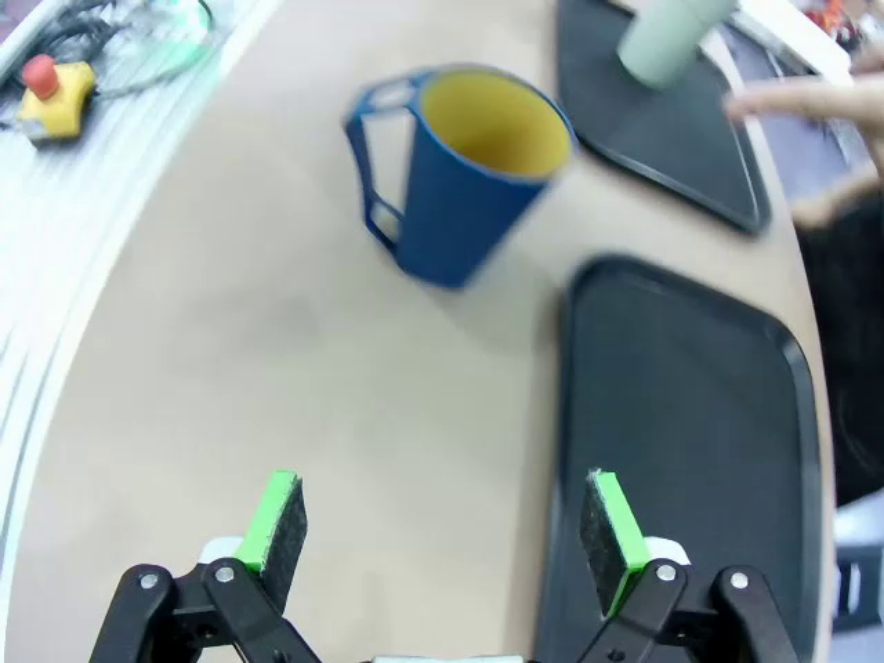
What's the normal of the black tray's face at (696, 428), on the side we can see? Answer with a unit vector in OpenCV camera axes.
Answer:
(0.26, -0.39, -0.89)
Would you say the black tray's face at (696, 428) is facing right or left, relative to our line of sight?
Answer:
Right.
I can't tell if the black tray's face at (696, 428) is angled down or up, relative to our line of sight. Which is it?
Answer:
Up.
